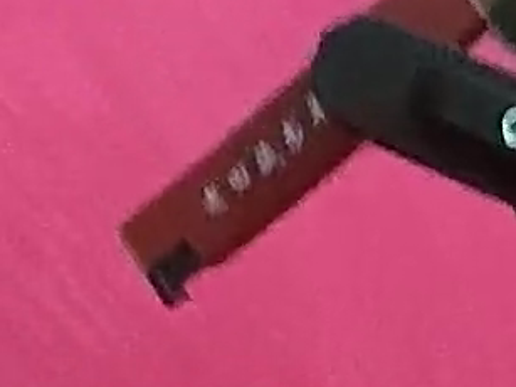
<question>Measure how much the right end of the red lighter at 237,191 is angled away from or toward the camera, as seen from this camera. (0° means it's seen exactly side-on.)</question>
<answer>8° toward the camera</answer>
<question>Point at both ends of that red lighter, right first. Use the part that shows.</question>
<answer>332,107 and 139,272</answer>
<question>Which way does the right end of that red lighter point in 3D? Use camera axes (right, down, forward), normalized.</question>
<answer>(0.77, -0.63, -0.12)</answer>
